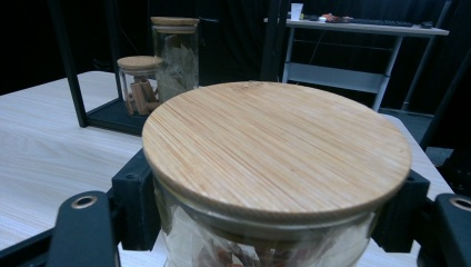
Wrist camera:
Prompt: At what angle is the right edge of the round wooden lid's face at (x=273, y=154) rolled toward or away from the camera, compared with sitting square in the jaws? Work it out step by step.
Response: Normal (right, down, forward): x=0.03, y=-0.84, z=-0.54
Line between the fingertips: x=1.00, y=0.01, z=0.01
Result: Away from the camera by 1 degree.

